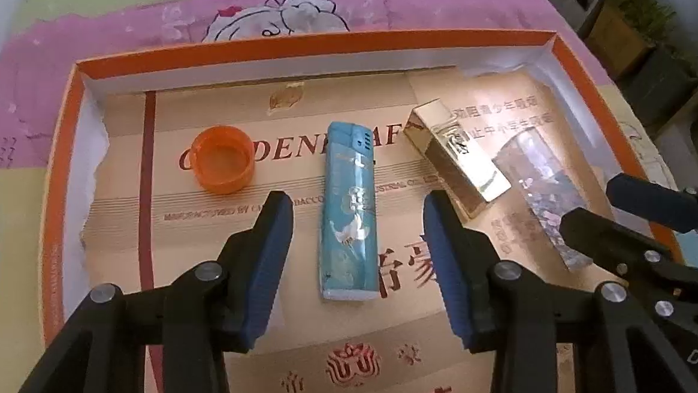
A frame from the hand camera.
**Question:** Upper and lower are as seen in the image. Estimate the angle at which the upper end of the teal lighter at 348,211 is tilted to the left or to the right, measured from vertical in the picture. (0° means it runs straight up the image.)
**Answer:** 1 deg to the right

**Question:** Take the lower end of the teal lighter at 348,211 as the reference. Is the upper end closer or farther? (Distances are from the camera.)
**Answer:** Farther

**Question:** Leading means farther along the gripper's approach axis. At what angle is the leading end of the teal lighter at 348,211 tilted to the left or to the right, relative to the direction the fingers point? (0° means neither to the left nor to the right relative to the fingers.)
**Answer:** 1 deg to the right

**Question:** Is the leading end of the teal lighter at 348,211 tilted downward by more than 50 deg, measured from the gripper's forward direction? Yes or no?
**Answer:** No

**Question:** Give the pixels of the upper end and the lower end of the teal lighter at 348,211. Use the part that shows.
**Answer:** 350,122 and 346,300

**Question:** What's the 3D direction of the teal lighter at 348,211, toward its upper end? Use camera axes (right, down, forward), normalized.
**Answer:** (0.02, -0.91, 0.42)

